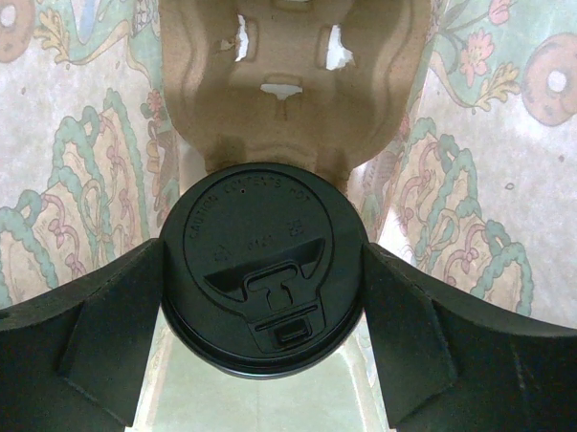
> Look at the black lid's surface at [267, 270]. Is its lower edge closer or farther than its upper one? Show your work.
Normal (right, down, forward): (0.06, -0.28, -0.96)
Result: Closer
